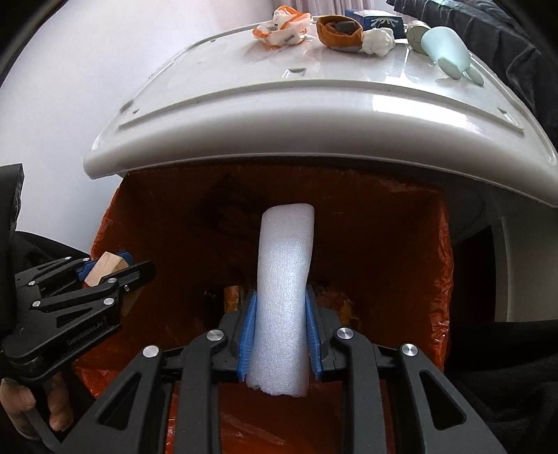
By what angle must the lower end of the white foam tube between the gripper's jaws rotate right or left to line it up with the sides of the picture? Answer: turn it 3° right
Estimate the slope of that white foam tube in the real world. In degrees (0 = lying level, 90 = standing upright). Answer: 12°
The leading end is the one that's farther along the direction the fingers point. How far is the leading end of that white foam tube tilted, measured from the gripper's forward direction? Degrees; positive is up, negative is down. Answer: 42
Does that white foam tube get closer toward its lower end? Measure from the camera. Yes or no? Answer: yes
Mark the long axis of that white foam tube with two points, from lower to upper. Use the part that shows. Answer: x=275, y=396 and x=286, y=202
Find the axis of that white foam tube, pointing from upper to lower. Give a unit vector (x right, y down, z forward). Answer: [-0.06, 0.79, -0.61]
